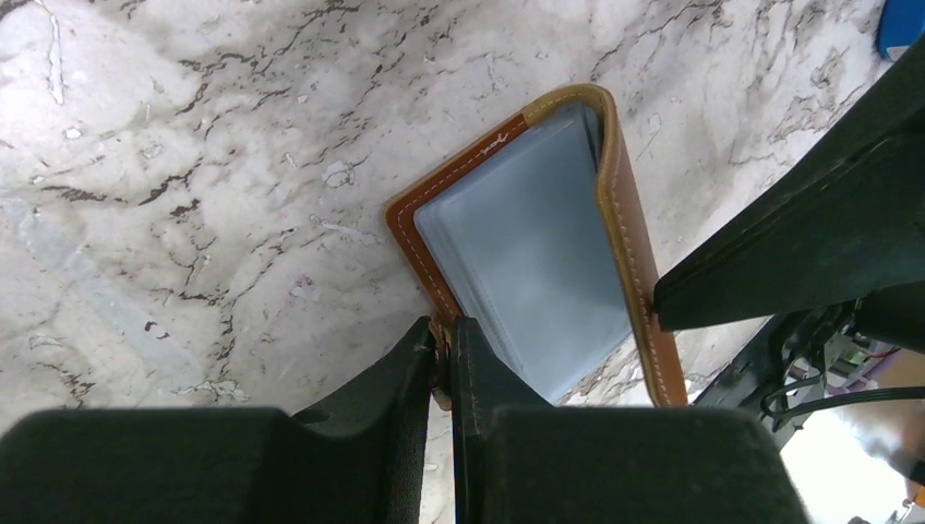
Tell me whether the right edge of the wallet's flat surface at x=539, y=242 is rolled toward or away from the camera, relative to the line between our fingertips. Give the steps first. Normal (right, down, forward): (0.46, 0.22, -0.86)
Line between the fingertips: (1.00, 0.00, 0.00)
Result: away from the camera
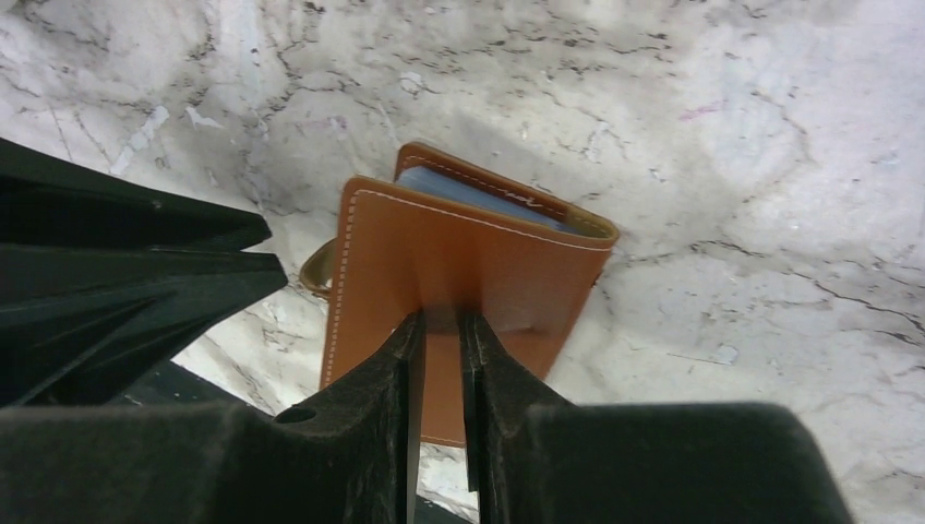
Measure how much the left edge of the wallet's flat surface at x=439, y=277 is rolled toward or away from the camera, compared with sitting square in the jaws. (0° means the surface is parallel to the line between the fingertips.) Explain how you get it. Normal (right, down, forward): (-0.07, 0.56, -0.83)
Line between the fingertips: (1.00, -0.01, 0.00)
Result: away from the camera by 4 deg
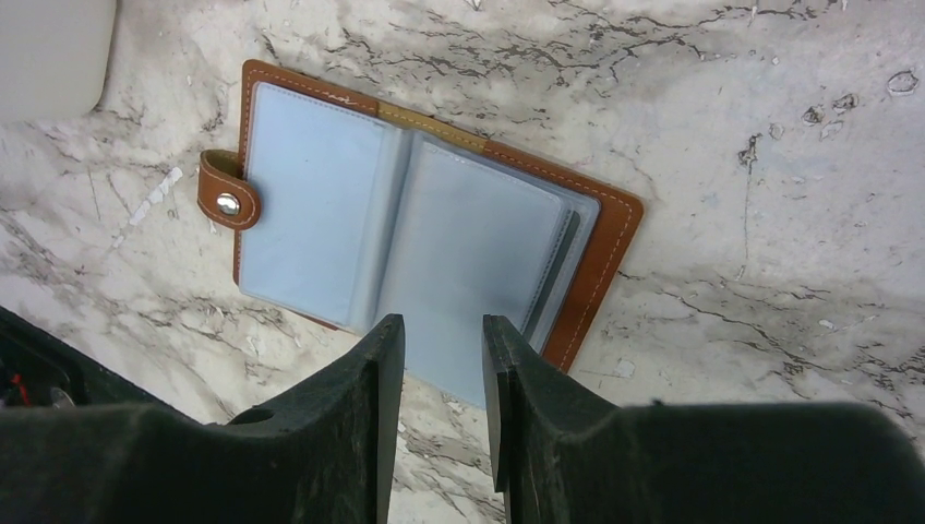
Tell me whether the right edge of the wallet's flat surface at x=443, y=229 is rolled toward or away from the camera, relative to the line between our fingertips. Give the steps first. Normal (right, down, forward): (-0.40, 0.33, -0.86)
Line between the fingertips: (1.00, -0.01, 0.00)
Result: toward the camera
